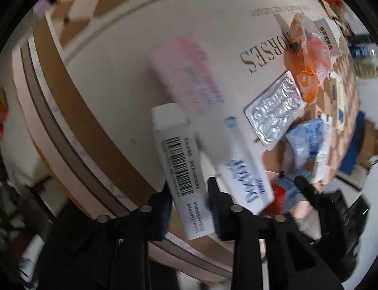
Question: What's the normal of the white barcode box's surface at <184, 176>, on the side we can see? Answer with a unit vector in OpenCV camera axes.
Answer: [0.14, 0.18, -0.97]

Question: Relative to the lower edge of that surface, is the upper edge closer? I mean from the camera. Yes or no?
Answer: Yes

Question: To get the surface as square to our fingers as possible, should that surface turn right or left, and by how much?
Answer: Turn it 7 degrees left

